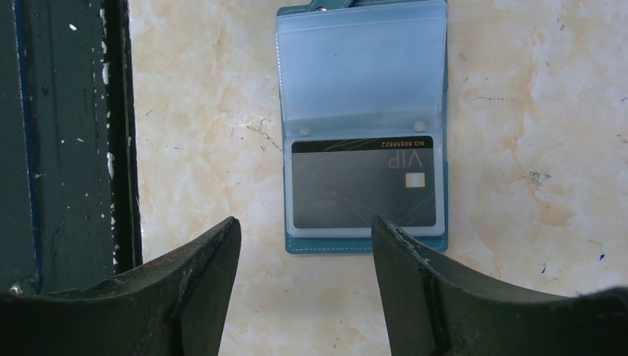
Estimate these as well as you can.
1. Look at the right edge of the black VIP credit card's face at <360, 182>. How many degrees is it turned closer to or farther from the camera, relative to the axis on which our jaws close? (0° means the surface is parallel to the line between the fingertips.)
6 deg closer
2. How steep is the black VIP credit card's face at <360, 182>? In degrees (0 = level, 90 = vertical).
5 deg
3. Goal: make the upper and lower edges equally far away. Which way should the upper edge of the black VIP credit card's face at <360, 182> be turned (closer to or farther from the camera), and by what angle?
0 deg
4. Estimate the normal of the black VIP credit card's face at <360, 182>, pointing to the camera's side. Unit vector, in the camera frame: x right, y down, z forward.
(-0.10, -0.02, -0.99)
